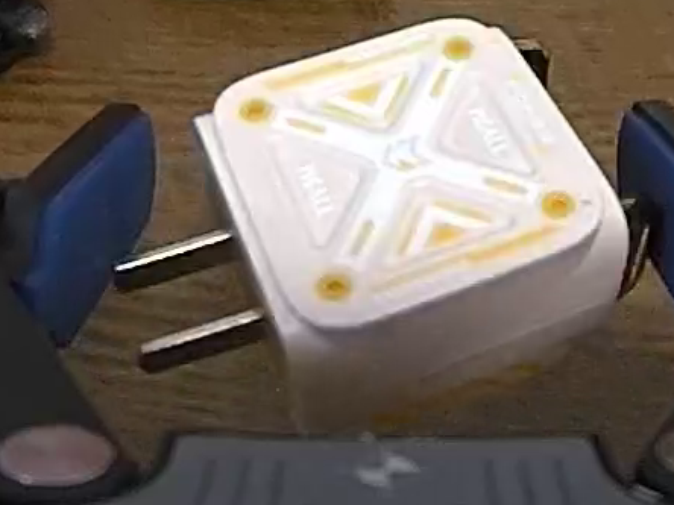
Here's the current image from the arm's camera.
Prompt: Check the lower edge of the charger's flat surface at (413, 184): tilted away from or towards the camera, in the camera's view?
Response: towards the camera

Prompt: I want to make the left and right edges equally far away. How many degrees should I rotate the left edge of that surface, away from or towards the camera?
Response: turn it towards the camera by 1 degree

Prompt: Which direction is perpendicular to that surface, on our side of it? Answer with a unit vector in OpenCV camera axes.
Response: (-0.05, -0.57, -0.82)

